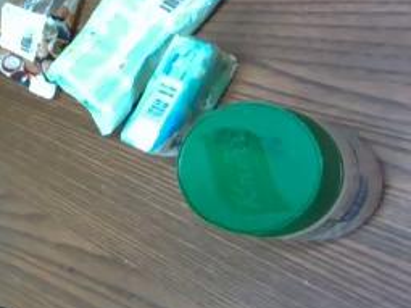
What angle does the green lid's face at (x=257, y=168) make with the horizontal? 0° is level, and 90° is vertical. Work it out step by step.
Normal (right, down, forward): (-0.43, -0.11, -0.89)
Up: (-0.43, -0.12, -0.90)
Result: 1 degree.

